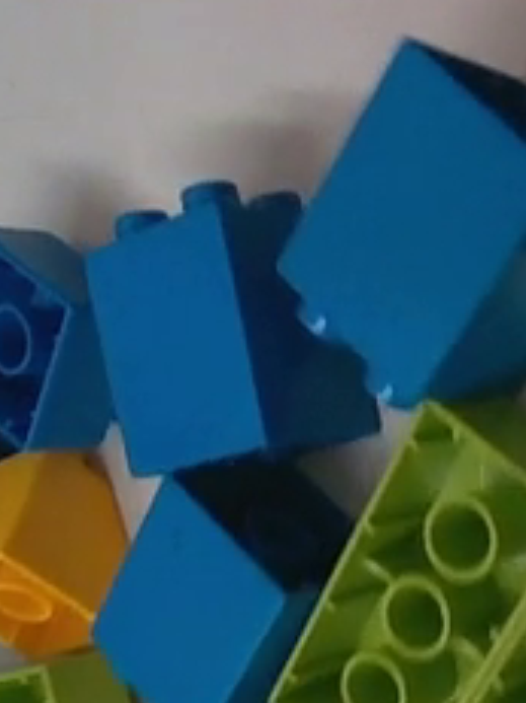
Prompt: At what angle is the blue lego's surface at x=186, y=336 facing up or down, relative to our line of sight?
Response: 1° down

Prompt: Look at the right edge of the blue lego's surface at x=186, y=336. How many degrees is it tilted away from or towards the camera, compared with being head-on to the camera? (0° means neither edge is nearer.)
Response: 44° towards

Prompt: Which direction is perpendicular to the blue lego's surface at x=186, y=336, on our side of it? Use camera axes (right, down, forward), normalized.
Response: x=-0.66, y=0.02, z=-0.75

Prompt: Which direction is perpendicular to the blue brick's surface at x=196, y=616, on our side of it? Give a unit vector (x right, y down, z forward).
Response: x=-0.65, y=0.02, z=-0.76

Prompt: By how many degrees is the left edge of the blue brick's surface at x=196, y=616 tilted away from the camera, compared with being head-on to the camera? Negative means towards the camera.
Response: 45

